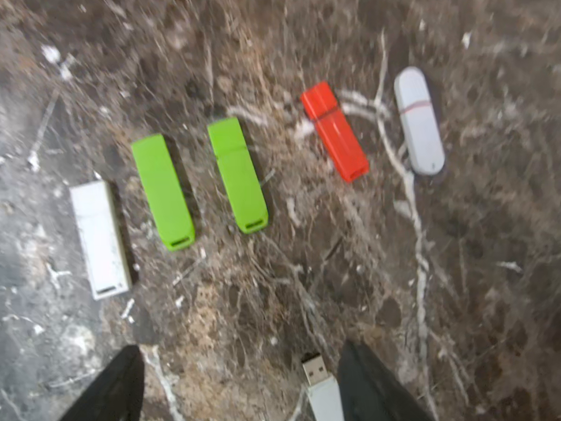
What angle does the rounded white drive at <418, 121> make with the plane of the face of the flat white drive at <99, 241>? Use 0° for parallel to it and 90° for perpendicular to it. 1°.
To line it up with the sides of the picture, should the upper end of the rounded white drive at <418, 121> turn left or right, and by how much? Turn it 13° right.
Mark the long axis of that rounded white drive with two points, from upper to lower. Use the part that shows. <406, 67> and <430, 175>
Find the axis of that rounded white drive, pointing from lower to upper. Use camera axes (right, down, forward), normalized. [-0.21, -0.97, -0.07]
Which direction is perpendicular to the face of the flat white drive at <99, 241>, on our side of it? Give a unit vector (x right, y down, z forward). [0.19, 0.01, -0.98]
